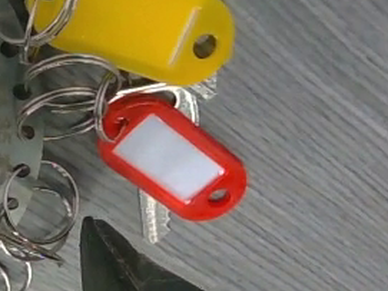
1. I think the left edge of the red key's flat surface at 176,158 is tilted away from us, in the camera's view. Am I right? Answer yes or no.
no
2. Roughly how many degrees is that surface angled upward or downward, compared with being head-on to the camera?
down by 34 deg
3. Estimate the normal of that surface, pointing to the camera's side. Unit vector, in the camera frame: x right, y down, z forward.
(0.27, 0.52, -0.81)
